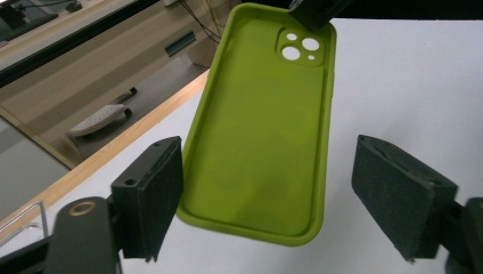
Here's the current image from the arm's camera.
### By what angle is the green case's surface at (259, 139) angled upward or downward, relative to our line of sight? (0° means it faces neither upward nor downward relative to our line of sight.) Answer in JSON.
{"direction": "up", "degrees": 24}

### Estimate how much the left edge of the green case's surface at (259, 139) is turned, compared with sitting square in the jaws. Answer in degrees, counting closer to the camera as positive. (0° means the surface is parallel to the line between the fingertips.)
2

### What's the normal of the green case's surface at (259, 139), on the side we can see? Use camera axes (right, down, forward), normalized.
x=0.03, y=-0.41, z=-0.91

